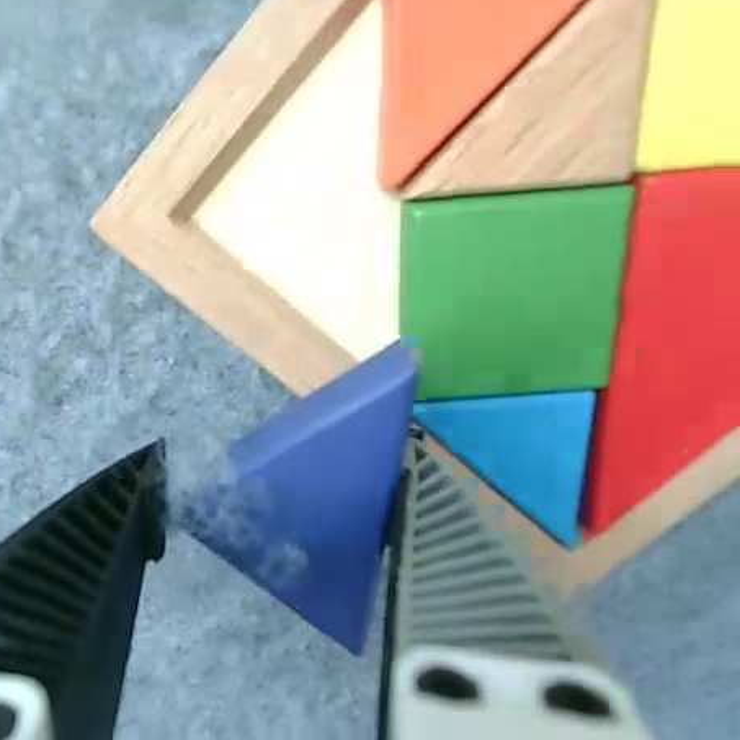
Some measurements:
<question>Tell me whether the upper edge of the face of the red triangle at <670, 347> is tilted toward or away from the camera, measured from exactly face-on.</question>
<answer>Toward the camera</answer>
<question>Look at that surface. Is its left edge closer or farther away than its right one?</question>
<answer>Closer</answer>
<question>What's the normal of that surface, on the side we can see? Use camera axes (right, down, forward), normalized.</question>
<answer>(0.16, 0.41, -0.90)</answer>
